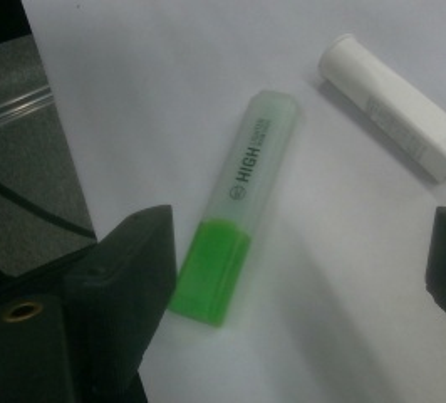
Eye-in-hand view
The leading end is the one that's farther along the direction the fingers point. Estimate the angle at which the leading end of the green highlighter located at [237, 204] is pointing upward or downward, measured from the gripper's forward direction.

46° up

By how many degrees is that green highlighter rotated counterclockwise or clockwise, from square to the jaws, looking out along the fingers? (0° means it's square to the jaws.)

24° CW

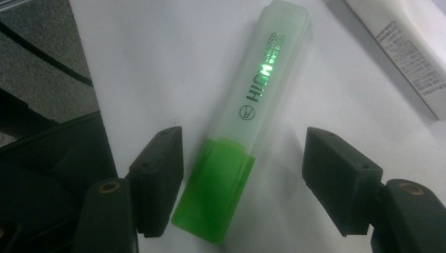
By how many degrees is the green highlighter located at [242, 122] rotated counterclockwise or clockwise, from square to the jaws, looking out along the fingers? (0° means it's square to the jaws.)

26° CW

